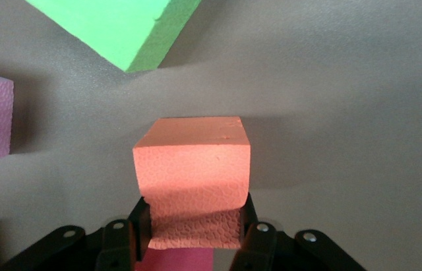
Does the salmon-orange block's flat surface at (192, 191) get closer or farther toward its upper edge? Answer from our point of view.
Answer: Closer.
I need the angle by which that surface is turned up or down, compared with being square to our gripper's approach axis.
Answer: Down by 8 deg.
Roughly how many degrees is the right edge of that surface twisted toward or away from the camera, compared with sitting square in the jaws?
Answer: Toward the camera by 1 deg.
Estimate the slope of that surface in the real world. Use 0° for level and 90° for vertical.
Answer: 2 deg.
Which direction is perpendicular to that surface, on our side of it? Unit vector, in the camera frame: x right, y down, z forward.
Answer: x=-0.02, y=0.31, z=-0.95
